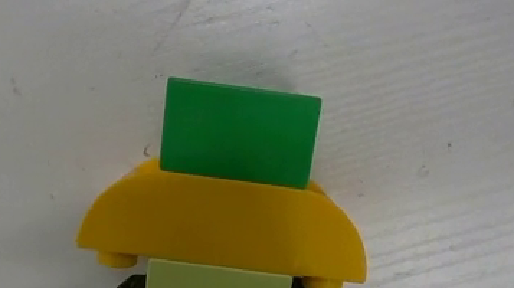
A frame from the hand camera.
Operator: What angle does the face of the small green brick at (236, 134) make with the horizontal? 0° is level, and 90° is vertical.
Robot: 6°.
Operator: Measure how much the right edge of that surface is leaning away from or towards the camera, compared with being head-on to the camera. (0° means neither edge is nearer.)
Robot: Towards by 2°.
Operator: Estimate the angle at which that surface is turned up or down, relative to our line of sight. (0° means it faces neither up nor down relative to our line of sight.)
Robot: Down by 9°.
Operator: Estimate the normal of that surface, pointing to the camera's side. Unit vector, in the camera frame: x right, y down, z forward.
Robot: x=-0.01, y=0.17, z=-0.98
